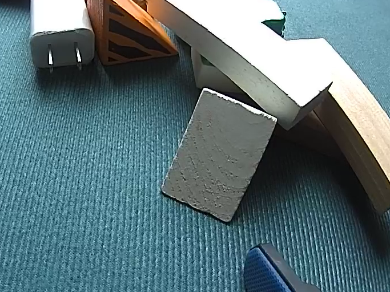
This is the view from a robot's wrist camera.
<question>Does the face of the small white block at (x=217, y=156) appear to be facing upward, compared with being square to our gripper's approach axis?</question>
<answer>Yes</answer>
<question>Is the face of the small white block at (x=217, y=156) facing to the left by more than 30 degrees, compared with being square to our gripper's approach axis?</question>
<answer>No</answer>
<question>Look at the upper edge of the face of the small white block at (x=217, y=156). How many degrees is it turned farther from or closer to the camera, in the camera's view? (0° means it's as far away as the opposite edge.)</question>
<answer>6 degrees closer</answer>
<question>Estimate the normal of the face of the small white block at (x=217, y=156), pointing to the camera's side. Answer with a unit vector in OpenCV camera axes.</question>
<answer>(-0.06, 0.07, -1.00)</answer>
